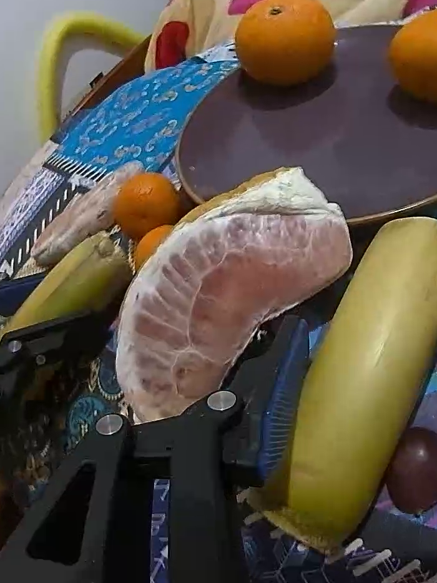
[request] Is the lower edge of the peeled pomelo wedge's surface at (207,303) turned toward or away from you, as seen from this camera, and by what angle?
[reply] away by 11°
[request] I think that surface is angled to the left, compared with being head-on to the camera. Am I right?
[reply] yep
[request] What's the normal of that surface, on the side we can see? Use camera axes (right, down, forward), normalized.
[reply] [-0.17, 0.15, -0.97]
